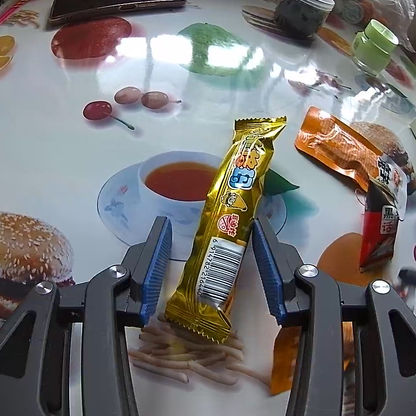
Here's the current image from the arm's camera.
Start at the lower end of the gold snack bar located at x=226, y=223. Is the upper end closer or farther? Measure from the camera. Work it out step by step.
Ends: upper x=260, y=110; lower x=188, y=333
Axis, lower to upper (right, down, forward): x=0.32, y=-0.89, z=0.34
Result: farther
